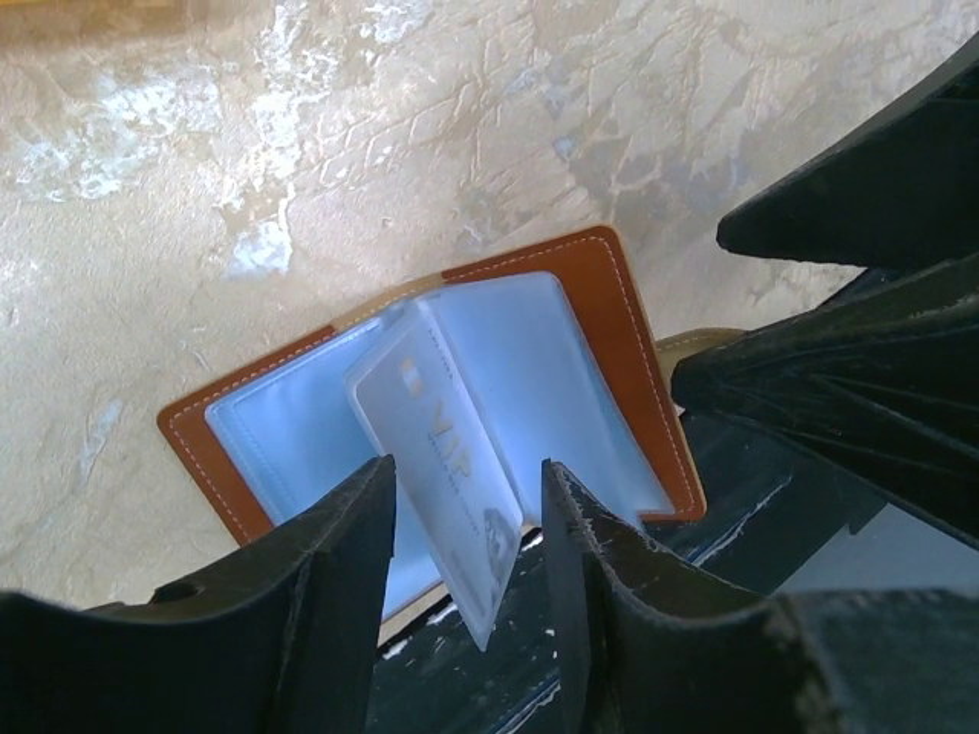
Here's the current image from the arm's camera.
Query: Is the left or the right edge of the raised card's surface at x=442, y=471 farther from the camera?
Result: right
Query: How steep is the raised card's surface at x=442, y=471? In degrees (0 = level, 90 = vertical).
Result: 46°
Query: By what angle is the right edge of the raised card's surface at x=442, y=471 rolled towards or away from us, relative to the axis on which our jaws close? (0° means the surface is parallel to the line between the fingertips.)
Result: away by 61°
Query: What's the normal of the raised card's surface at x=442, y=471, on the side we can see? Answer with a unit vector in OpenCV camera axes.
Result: [0.87, -0.23, -0.43]
